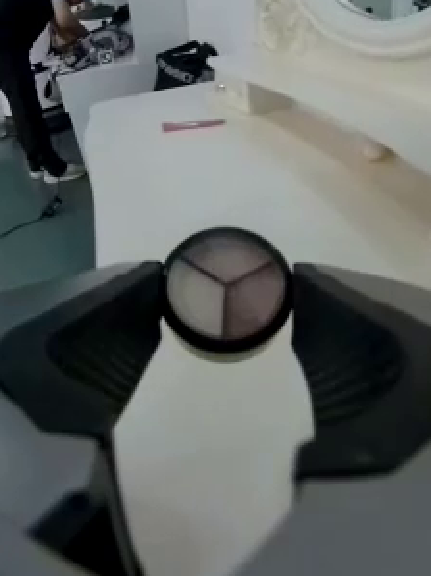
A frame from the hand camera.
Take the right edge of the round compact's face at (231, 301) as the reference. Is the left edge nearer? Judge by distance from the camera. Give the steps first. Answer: Normal (right, down, forward): [0.12, -0.13, -0.98]
Result: yes
